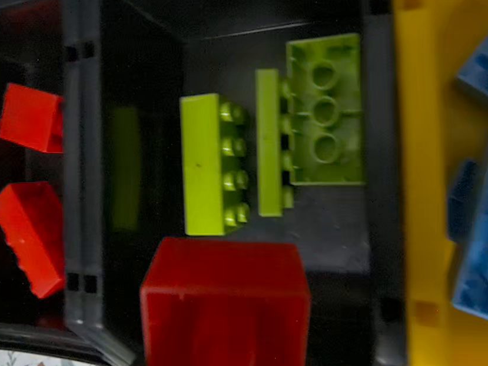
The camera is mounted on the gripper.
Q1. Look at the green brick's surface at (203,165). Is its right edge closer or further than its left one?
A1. closer

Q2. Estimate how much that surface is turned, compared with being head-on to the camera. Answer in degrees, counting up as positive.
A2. 0

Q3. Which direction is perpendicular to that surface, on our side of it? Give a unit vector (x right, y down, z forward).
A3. (-0.27, 0.03, -0.96)

